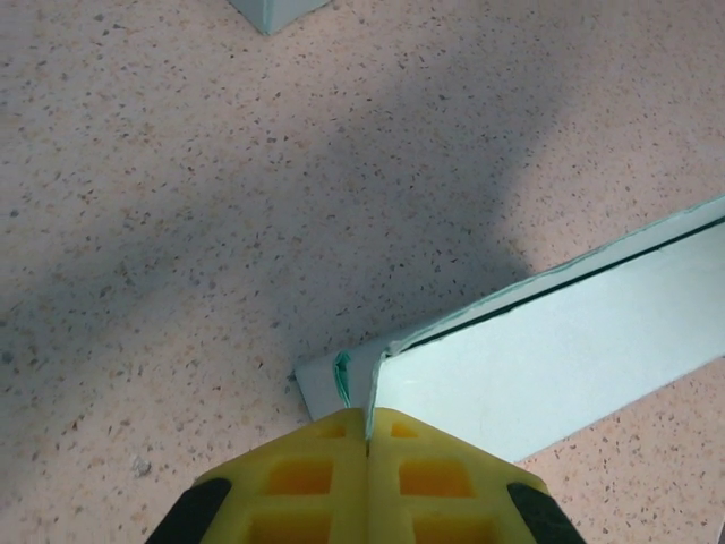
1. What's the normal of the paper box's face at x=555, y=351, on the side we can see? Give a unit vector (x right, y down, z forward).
x=0.29, y=0.01, z=-0.96
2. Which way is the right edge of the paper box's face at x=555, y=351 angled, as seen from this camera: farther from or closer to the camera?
farther
